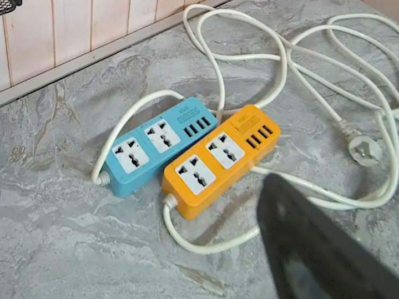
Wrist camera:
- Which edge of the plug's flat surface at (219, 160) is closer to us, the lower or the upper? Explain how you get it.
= Normal (right, down, forward): (0.18, -0.49, -0.86)
Result: lower
